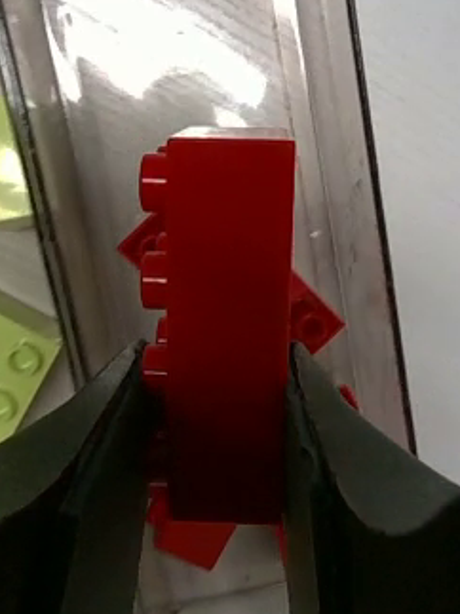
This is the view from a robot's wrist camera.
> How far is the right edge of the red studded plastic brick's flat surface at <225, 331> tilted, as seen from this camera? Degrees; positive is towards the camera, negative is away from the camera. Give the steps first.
Normal (right, down, forward): [0.01, 0.29, -0.96]
Result: 0
